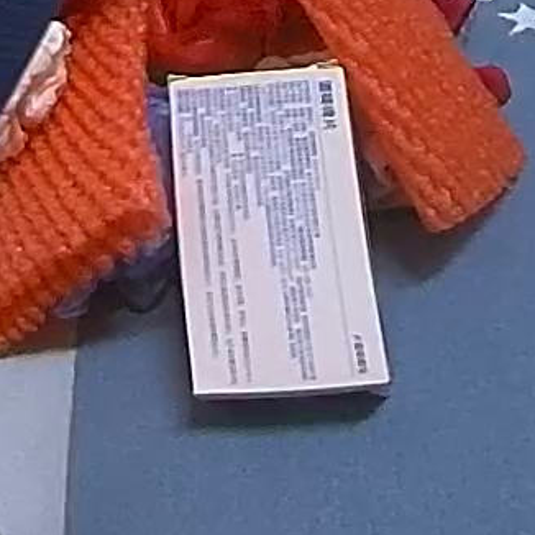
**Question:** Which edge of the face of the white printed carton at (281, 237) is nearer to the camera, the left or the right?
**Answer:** Right.

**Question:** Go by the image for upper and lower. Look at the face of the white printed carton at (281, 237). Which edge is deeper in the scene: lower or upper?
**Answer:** Upper.

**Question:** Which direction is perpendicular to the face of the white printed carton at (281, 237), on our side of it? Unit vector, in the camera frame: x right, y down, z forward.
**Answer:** (-0.18, -0.16, -0.97)

